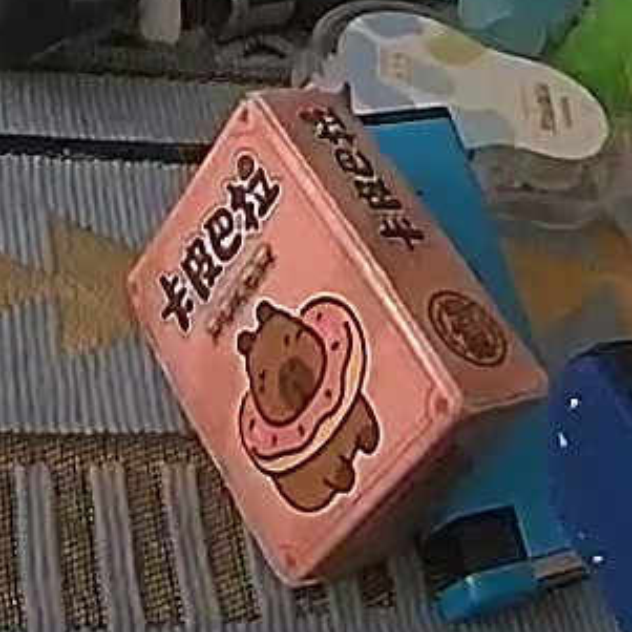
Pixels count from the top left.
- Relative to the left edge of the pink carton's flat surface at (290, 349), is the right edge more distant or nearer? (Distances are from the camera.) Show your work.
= Normal (right, down, forward): [-0.70, 0.08, -0.71]
Result: nearer
